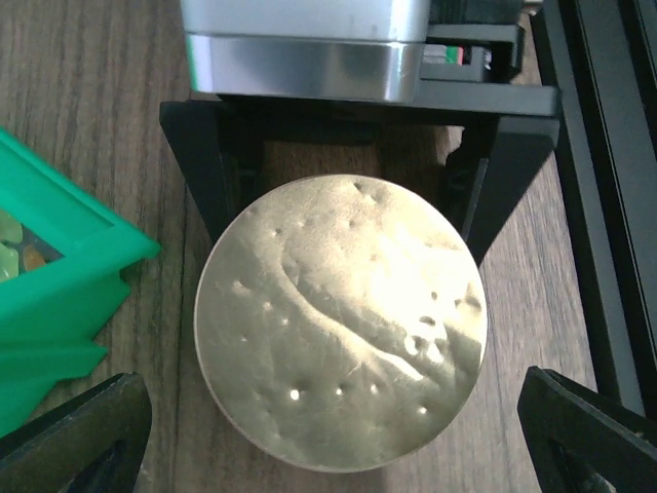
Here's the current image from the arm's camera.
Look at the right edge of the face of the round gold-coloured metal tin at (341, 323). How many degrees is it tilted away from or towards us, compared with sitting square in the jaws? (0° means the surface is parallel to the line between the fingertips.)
Towards us by 1 degree.

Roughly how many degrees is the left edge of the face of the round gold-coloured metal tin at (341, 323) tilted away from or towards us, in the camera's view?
Away from us by 1 degree.

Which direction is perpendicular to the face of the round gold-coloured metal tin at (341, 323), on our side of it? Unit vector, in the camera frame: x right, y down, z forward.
x=-0.04, y=-0.23, z=-0.97

